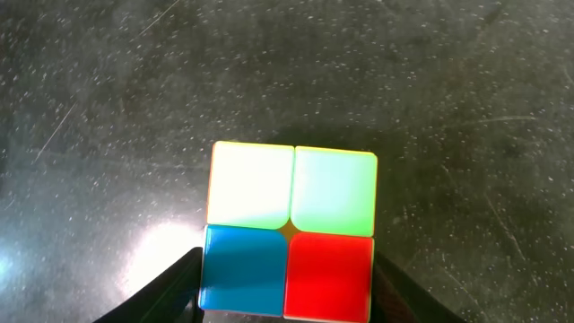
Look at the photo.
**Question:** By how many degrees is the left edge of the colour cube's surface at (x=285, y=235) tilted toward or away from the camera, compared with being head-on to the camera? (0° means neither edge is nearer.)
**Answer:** away by 1 deg

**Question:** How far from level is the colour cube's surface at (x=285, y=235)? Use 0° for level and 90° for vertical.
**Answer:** 1 deg

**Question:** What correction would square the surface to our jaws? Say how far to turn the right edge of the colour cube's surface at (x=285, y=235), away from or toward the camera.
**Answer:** turn it away from the camera by 1 deg

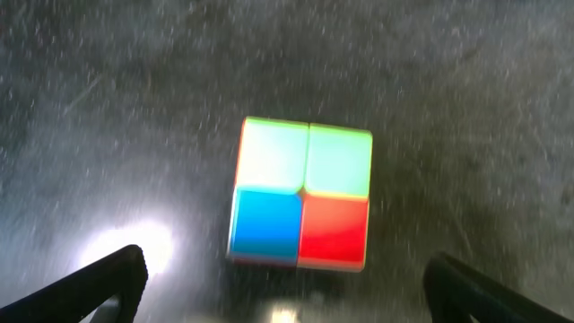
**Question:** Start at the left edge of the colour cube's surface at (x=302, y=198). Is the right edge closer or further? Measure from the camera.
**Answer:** further

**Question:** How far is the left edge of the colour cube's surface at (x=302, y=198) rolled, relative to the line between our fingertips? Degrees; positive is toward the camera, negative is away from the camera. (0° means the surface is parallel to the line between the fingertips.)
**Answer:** 5

